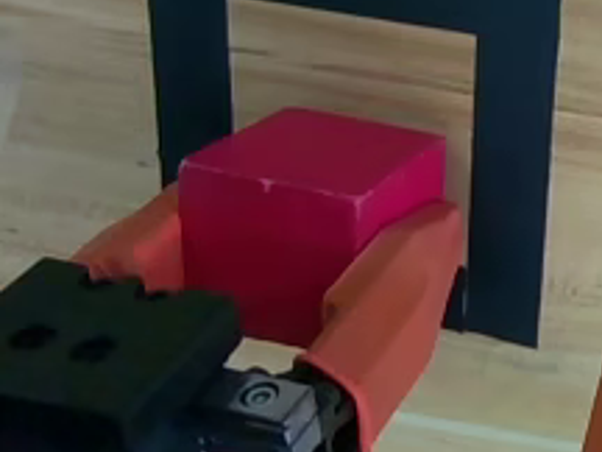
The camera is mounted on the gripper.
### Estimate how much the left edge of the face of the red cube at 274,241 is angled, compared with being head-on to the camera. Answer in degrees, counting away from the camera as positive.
33

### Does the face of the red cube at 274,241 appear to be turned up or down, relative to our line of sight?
down

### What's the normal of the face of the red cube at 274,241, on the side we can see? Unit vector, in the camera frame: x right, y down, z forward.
[-0.49, 0.39, -0.78]

